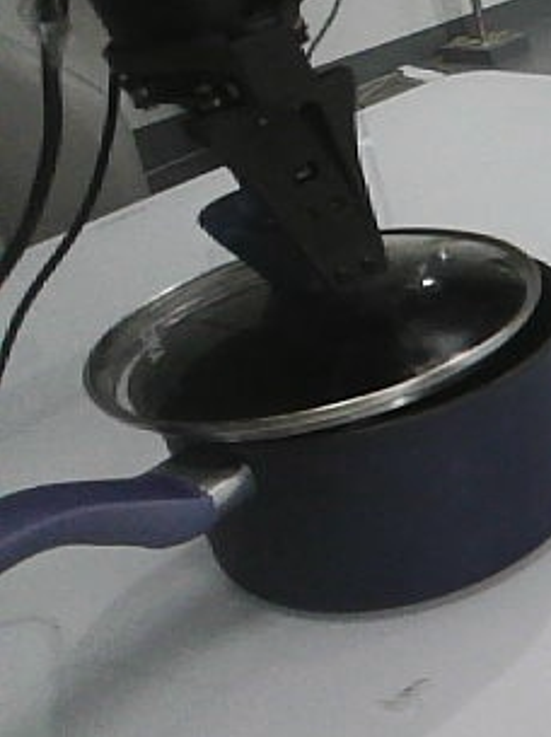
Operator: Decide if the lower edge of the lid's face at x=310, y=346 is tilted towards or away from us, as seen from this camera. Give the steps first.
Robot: Normal (right, down, forward): [-0.26, -0.86, -0.45]
Result: Towards
